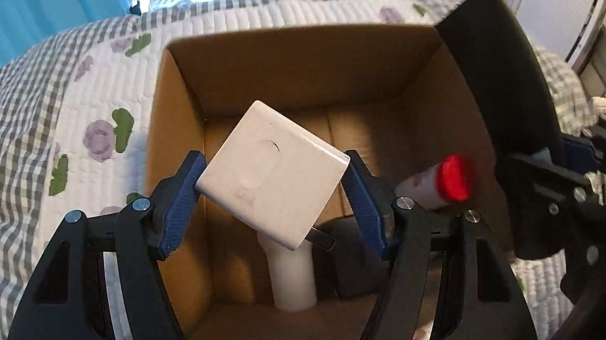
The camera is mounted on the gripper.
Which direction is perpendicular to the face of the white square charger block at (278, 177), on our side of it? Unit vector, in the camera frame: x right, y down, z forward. [0.26, -0.17, -0.95]
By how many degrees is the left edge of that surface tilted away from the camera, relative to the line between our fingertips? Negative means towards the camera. -8
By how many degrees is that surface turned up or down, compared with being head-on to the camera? 8 deg up
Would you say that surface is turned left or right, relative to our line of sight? right
